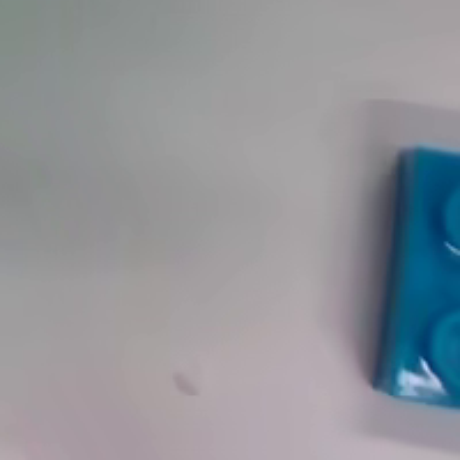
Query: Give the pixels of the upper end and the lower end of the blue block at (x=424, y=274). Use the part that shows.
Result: (x=432, y=150) and (x=414, y=401)
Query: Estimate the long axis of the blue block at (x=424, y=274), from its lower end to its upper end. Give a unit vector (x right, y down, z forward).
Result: [0.13, -0.99, 0.03]
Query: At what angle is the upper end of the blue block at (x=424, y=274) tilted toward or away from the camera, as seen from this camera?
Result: away by 1 degree
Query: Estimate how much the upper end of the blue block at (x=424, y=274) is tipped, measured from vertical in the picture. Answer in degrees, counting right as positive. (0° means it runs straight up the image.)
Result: 4
